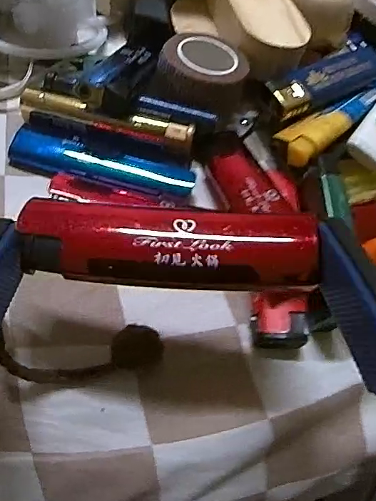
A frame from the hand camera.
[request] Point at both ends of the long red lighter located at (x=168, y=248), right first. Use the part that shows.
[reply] (x=321, y=254) and (x=15, y=231)
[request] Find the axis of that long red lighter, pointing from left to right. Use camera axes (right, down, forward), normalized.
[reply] [1.00, 0.07, 0.02]
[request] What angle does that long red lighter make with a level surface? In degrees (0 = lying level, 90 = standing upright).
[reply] 4°.
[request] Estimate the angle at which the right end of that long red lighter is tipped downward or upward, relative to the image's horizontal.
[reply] Downward by 4°.
